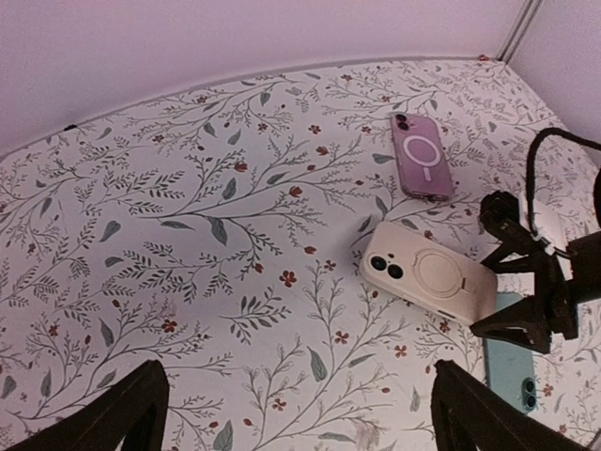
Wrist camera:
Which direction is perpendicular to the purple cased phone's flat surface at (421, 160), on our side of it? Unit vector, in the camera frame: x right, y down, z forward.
[0.10, -0.47, -0.88]

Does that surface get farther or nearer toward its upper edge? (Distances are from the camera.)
farther

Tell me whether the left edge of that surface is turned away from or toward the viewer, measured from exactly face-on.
toward

